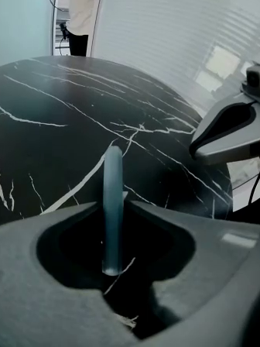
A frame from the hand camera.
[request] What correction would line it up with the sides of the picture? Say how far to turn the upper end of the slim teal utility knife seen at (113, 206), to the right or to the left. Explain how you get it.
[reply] Ends: upper (113, 145); lower (112, 276)
Result: Turn it left by 1 deg
